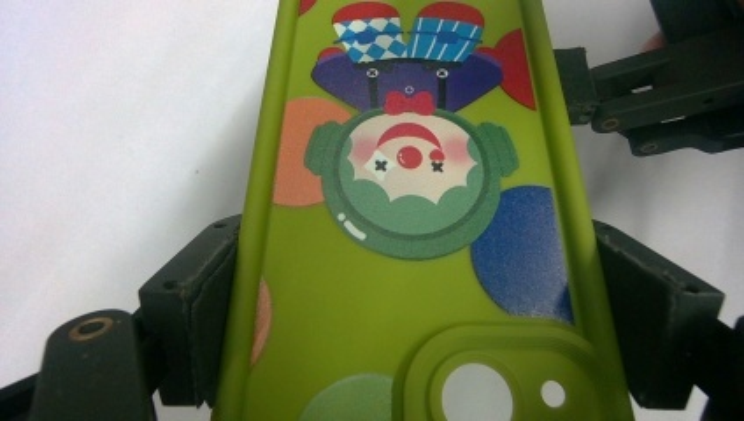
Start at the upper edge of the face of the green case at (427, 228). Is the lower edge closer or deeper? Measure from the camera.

closer

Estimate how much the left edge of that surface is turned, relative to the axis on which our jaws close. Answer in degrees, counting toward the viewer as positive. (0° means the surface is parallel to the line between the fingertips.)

-2

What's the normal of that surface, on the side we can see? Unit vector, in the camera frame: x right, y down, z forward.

(-0.02, -0.33, -0.94)

